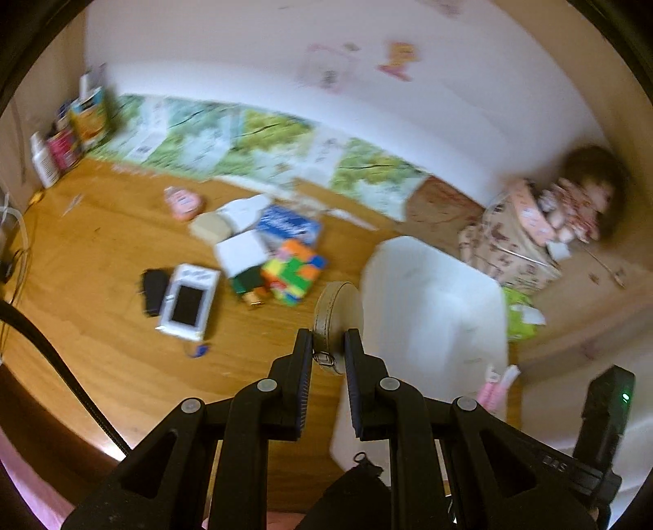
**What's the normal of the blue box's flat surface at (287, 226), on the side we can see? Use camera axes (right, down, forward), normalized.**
[0.31, -0.46, -0.83]

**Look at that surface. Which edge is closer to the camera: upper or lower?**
Lower

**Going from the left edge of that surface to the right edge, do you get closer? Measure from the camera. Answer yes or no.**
No

